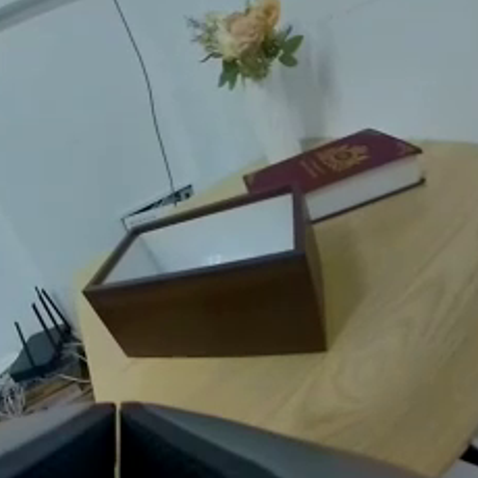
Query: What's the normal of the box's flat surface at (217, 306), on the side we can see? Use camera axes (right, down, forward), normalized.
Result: (-0.13, 0.51, -0.85)
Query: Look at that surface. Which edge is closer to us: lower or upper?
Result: upper
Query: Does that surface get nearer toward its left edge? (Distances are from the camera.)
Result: nope
